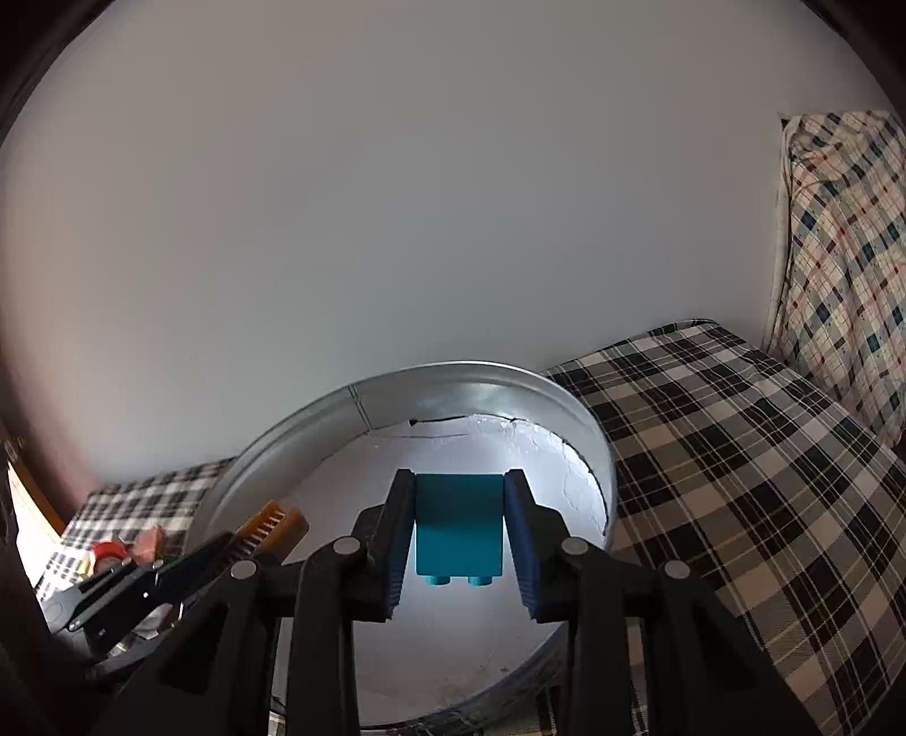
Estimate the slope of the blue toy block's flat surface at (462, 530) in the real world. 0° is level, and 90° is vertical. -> 51°
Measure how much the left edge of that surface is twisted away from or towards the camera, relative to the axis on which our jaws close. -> away from the camera by 1°
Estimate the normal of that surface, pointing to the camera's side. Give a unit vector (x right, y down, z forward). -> x=-0.02, y=-0.25, z=-0.97
